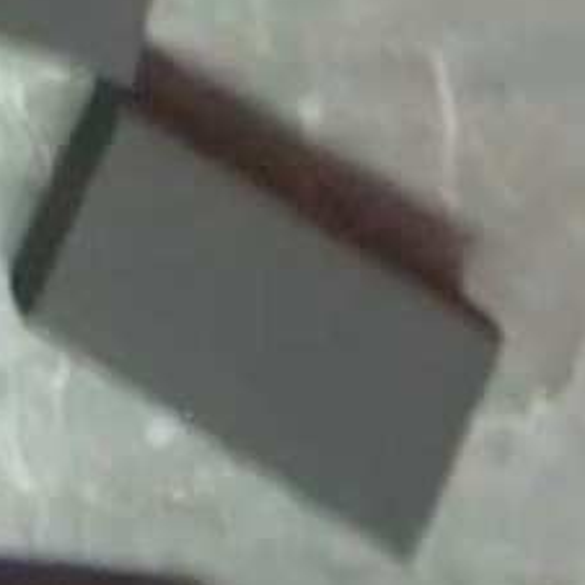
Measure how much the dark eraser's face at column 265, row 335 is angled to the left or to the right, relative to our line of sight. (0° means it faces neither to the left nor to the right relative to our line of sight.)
right by 19 deg

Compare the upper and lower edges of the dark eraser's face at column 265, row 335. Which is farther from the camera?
lower

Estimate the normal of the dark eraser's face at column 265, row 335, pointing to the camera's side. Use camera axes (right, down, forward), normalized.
(0.31, 0.40, -0.86)

